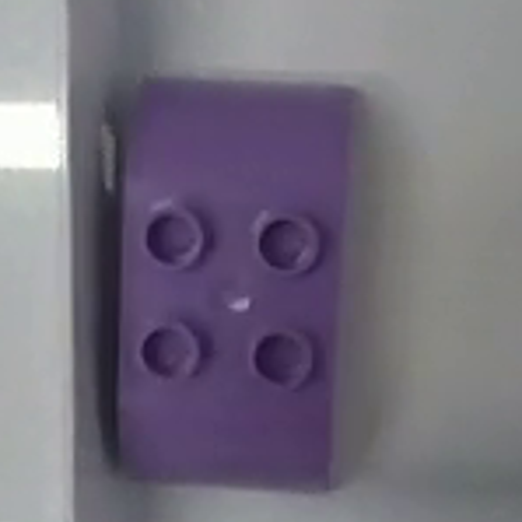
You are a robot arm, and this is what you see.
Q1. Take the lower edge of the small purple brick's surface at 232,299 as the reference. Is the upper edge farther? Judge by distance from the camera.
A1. Nope.

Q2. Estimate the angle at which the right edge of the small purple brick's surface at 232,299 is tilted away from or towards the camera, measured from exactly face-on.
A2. Towards the camera by 2°.

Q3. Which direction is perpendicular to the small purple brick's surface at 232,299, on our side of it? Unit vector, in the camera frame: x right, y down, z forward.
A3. x=-0.01, y=0.13, z=-0.99

